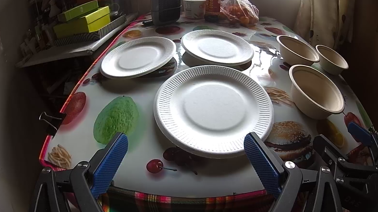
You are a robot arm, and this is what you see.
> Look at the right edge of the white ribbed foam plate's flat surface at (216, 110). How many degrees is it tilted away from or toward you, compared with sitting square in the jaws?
toward me by 2°
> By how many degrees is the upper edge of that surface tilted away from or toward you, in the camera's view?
away from me by 40°
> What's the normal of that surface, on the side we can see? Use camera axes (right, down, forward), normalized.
[0.00, -0.66, -0.76]
